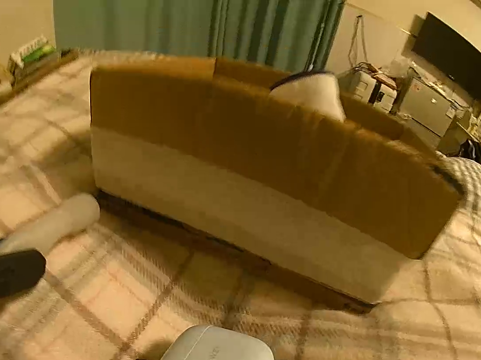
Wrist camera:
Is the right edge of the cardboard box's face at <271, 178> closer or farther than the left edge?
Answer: Closer.
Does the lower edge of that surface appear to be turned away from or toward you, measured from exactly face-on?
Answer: Away.
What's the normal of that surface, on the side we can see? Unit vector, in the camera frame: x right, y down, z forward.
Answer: x=-0.32, y=0.38, z=-0.87
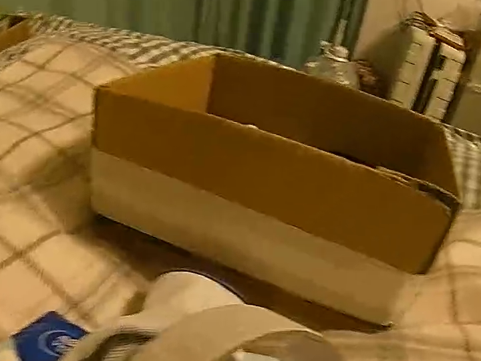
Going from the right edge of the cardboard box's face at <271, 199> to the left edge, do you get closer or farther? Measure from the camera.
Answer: Farther.
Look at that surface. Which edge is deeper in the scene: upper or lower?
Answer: Lower.
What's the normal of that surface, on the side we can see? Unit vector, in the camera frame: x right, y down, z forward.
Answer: x=-0.33, y=0.35, z=-0.88
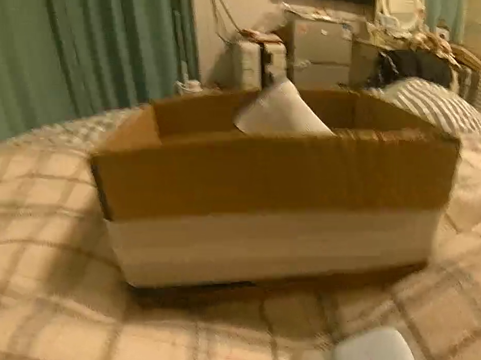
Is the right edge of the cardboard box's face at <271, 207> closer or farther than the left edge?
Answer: Farther.
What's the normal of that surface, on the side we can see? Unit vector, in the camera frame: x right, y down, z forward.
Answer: x=0.07, y=0.36, z=-0.93
